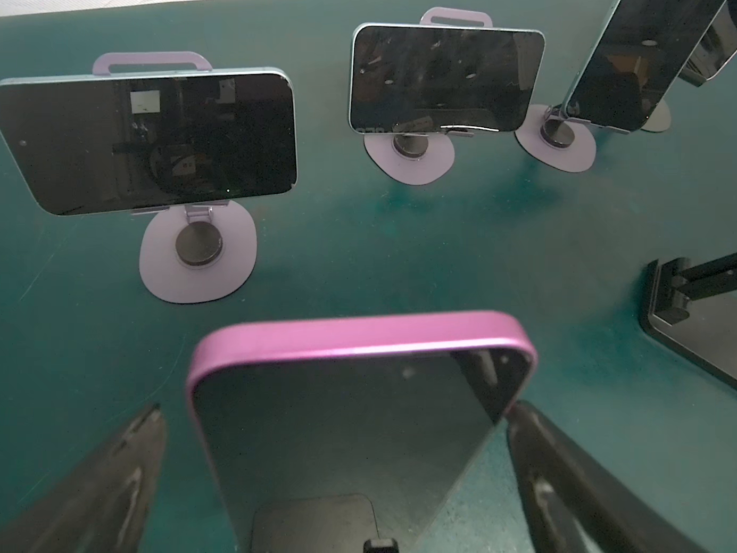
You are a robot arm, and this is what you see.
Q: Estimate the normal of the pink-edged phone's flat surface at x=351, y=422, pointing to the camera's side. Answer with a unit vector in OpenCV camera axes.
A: [0.17, 0.71, -0.68]
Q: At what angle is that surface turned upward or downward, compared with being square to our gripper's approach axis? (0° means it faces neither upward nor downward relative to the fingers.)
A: downward by 11°
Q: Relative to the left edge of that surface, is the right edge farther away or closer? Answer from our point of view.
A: farther away
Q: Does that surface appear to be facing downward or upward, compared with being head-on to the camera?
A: downward
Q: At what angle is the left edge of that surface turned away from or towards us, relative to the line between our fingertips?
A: towards us by 5°
